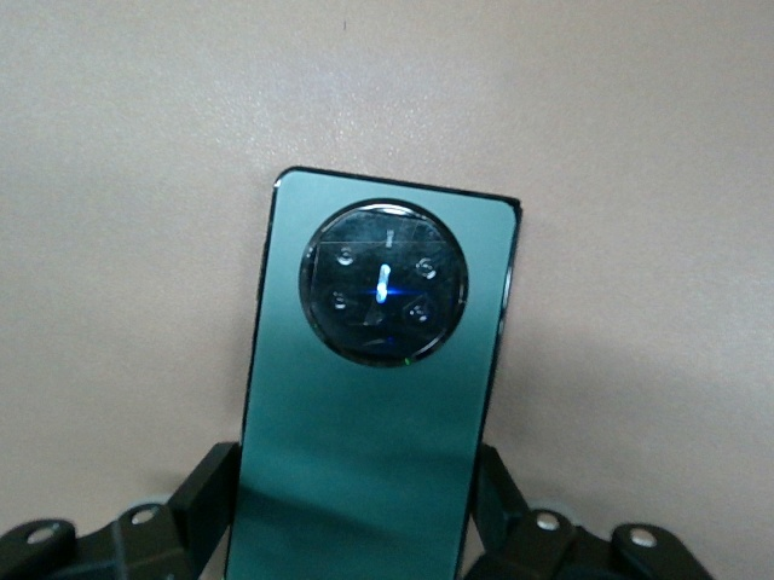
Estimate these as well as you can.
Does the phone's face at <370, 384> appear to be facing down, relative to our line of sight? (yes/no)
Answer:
Yes
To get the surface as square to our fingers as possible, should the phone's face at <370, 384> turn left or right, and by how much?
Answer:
Turn it 4 degrees right
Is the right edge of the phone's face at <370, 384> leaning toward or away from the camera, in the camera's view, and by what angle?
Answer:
6 degrees toward
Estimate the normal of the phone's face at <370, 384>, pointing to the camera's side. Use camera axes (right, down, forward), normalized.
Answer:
x=-0.06, y=0.07, z=-1.00
